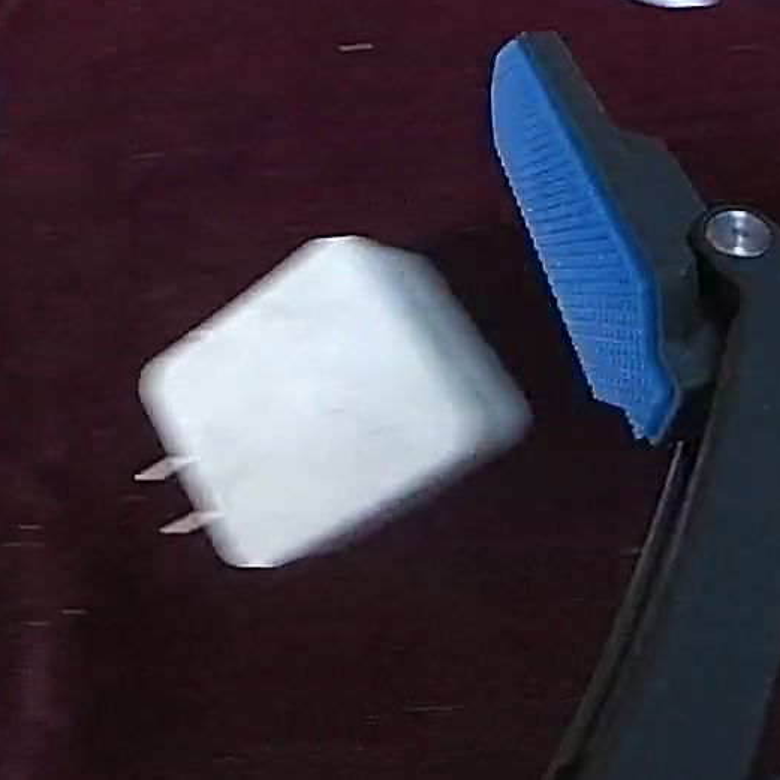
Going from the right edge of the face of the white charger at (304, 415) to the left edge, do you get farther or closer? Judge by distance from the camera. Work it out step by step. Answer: Normal (right, down, forward): [-0.44, 0.01, -0.90]
Result: farther
